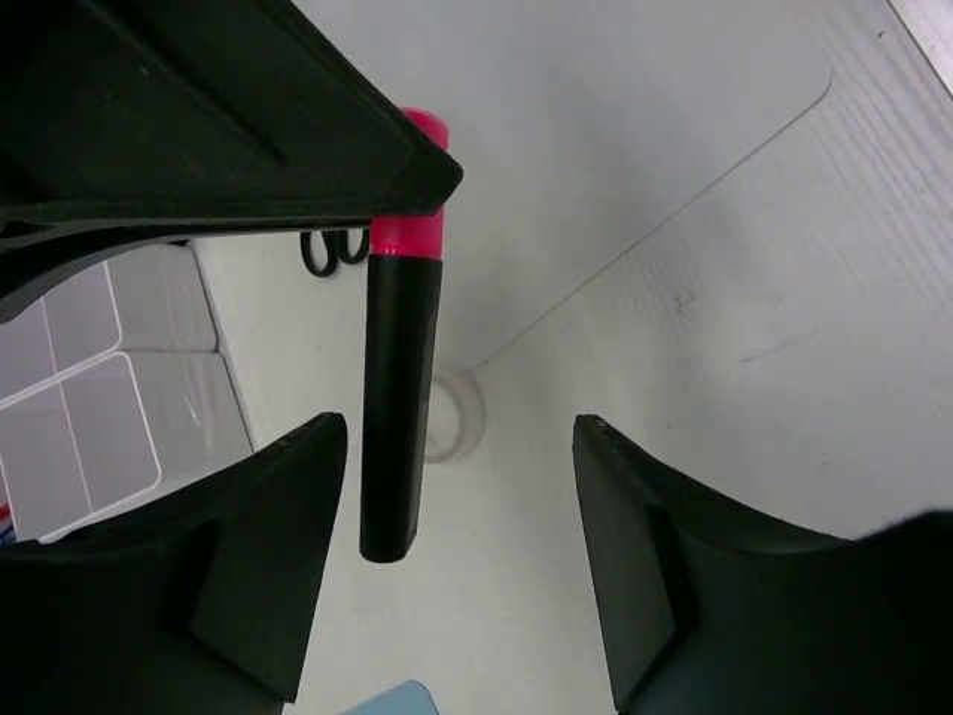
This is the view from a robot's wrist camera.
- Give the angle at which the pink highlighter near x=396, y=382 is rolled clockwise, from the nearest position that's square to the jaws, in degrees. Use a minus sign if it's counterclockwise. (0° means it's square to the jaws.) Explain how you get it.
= Ends: upper x=409, y=205; lower x=385, y=562
Axis, lower to upper (right, down, forward): x=0.09, y=-0.99, z=-0.14
Fingers: x=0.00, y=-0.77, z=0.64
Result: 7
